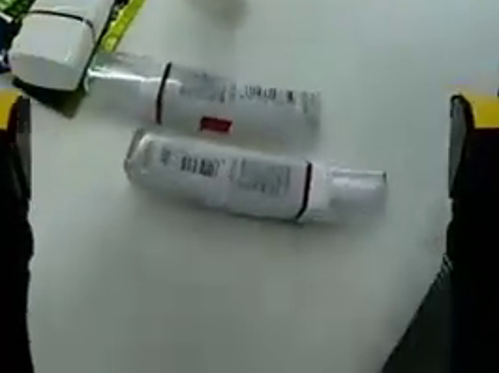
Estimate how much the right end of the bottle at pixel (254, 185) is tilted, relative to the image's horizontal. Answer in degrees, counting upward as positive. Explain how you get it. Ends: right (384, 199); left (127, 153)
Result: -10
